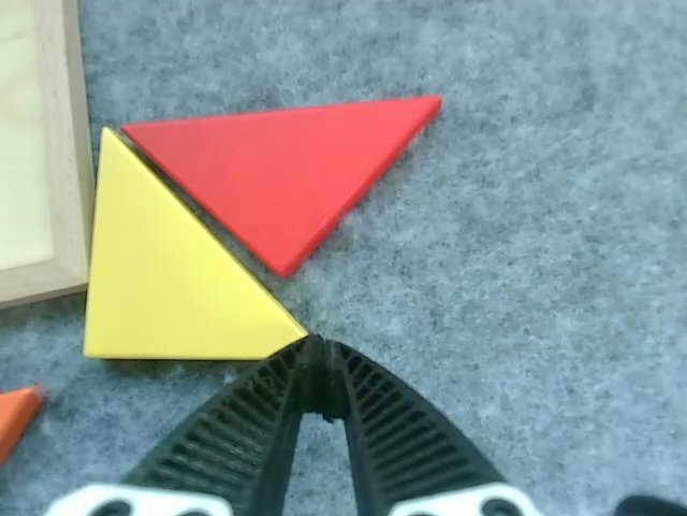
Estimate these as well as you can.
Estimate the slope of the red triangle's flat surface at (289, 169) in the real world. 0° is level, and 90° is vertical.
2 deg.
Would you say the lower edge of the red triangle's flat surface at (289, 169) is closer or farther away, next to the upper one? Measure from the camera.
Closer.
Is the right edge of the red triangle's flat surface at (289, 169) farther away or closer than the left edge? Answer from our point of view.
Closer.
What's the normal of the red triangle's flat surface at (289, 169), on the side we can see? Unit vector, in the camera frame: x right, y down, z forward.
x=-0.14, y=-0.18, z=-0.97
